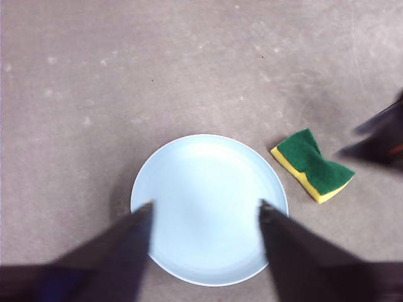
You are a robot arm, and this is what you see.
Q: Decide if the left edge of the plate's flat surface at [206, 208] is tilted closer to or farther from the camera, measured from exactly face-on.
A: Closer to the camera
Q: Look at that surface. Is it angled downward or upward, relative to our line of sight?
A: Upward
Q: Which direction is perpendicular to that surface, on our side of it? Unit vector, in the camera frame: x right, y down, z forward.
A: (0.12, -0.52, -0.85)
